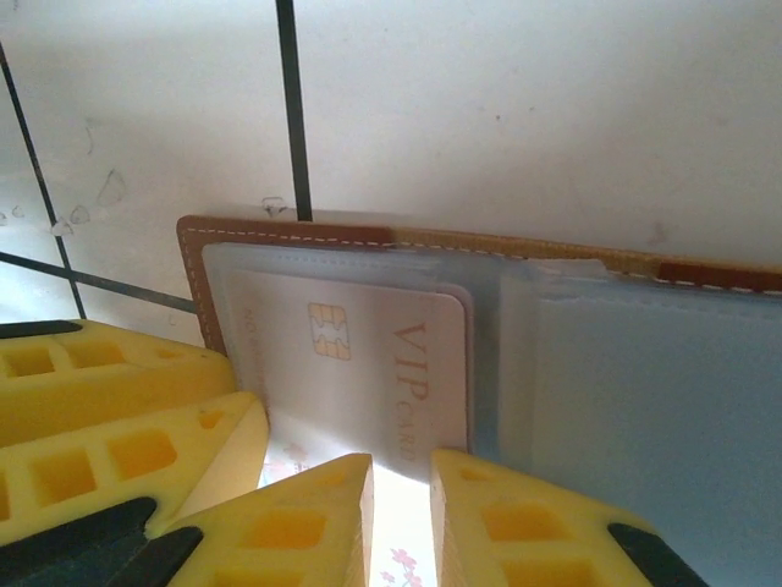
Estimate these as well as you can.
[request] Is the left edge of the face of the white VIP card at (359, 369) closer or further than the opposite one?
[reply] further
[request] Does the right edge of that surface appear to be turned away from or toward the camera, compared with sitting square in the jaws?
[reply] toward the camera
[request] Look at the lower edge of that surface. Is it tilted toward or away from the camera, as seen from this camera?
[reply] away from the camera
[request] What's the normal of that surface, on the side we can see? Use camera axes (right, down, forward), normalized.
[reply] x=-0.48, y=0.34, z=-0.81
